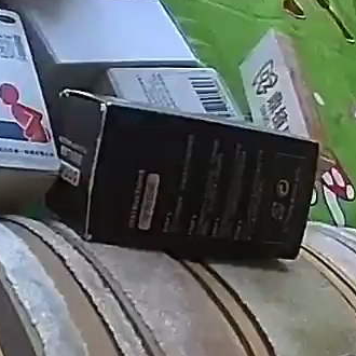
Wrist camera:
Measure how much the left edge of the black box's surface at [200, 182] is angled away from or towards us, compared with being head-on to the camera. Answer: 33 degrees towards us.
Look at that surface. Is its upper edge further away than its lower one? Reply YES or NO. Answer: NO
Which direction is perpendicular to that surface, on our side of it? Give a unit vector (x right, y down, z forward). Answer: x=0.50, y=0.18, z=-0.85
